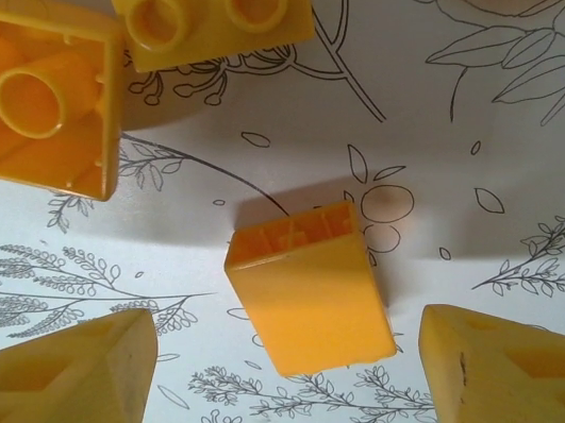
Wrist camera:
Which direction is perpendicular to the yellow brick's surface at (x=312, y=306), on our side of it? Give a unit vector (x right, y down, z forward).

[-0.03, 0.56, -0.83]

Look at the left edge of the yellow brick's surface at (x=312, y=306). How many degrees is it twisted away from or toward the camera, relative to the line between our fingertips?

away by 2 deg

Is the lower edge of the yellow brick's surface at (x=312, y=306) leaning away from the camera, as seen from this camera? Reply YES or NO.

YES

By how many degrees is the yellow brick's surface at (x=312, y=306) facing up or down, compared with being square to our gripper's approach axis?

down by 3 deg

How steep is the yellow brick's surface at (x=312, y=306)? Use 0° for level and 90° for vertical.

3 deg

